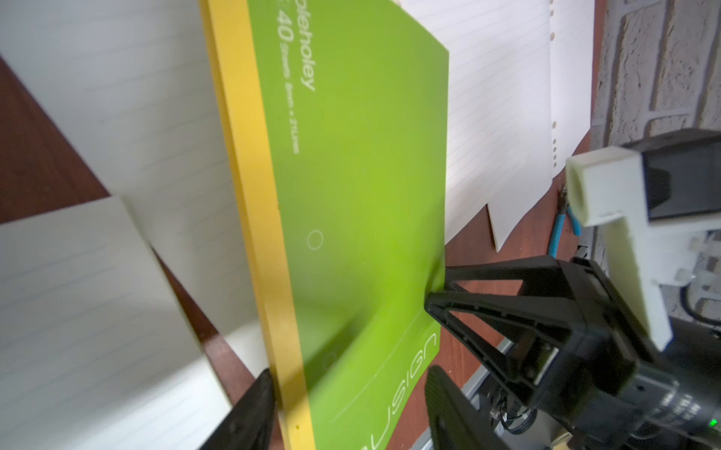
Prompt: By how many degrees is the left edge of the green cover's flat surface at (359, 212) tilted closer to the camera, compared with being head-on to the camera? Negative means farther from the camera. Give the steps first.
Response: Normal (right, down, forward): [0.75, 0.15, -0.65]
Result: 49

